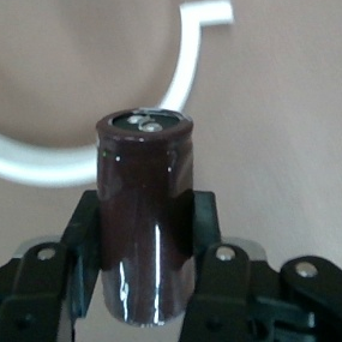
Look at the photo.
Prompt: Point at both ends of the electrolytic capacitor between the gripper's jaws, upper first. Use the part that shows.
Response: <144, 109> and <150, 325>

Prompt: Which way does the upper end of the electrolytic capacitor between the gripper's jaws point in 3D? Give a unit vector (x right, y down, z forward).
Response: x=-0.02, y=-0.92, z=-0.38

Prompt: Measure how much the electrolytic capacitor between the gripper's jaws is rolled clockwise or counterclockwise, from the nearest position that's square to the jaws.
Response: 0°

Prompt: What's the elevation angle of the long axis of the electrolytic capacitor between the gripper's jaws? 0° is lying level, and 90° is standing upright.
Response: 2°

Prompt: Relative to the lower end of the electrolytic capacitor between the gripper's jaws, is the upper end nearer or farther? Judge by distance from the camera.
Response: nearer

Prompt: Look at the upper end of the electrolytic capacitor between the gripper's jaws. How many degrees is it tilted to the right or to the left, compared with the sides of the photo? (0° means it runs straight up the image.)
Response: 2° left

